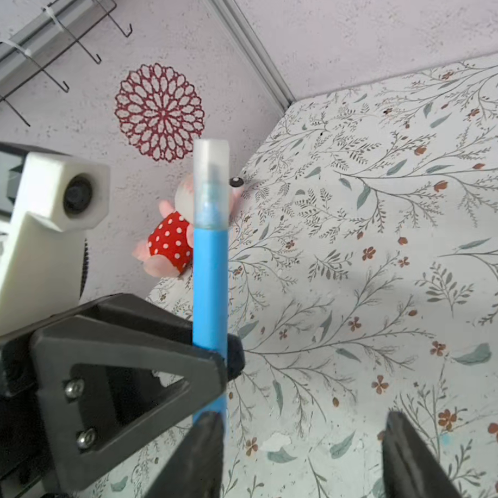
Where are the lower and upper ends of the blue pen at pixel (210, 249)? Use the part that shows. (208, 362) and (213, 139)
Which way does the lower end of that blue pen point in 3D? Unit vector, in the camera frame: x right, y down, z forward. [-0.03, 0.98, 0.18]
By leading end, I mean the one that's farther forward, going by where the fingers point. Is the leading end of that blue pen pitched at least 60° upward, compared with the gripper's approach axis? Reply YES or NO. YES
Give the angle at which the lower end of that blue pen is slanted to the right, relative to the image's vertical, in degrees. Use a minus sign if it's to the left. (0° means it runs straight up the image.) -1
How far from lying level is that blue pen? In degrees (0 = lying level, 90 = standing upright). 41°
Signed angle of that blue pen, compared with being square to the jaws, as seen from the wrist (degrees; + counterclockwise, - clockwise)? -3
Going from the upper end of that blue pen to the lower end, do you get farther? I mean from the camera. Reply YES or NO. YES
